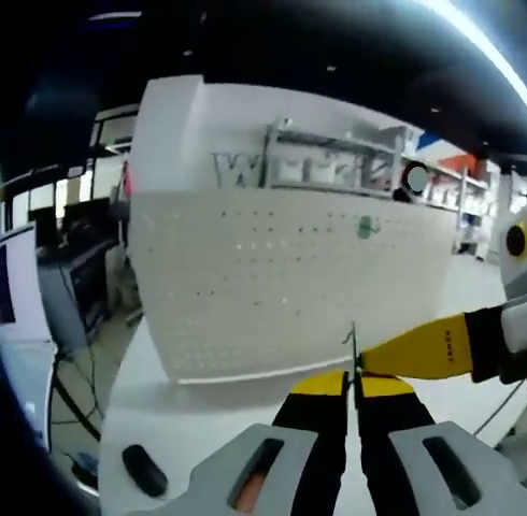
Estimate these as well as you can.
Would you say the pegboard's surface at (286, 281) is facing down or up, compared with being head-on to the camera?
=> down
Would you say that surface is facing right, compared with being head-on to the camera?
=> yes
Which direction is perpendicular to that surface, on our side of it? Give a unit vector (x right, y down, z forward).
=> [0.14, 0.27, -0.95]
